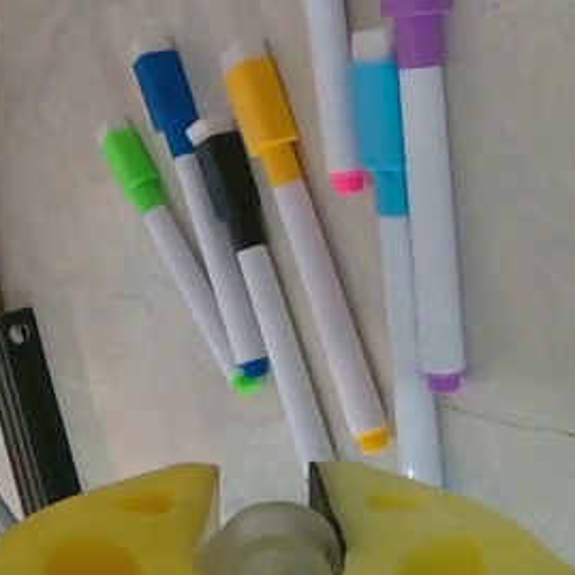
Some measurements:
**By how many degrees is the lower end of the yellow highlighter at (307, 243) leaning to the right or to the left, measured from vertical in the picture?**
Right by 18 degrees.

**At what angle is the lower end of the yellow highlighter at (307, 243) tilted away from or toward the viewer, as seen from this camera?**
Toward by 3 degrees.

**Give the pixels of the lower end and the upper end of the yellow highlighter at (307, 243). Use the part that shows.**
(375, 451) and (241, 43)

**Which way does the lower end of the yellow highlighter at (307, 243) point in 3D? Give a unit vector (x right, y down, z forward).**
(0.31, 0.95, 0.00)

